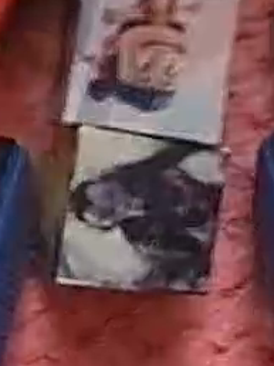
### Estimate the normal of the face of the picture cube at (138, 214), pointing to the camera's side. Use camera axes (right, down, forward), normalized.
(0.15, 0.06, -0.99)

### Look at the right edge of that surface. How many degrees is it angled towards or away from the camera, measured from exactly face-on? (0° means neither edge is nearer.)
away from the camera by 8 degrees

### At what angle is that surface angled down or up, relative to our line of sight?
down by 6 degrees

